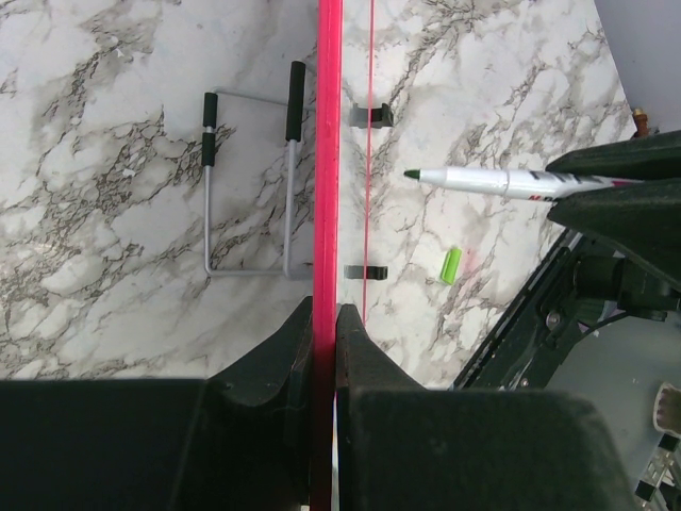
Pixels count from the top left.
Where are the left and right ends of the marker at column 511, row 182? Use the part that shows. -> column 404, row 177 and column 638, row 189
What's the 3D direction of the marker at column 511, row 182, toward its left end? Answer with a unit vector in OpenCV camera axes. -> (-1.00, -0.05, 0.02)
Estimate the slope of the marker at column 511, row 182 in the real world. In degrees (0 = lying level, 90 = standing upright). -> 31 degrees
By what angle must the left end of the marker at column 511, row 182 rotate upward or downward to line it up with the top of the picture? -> Turn it 3 degrees down
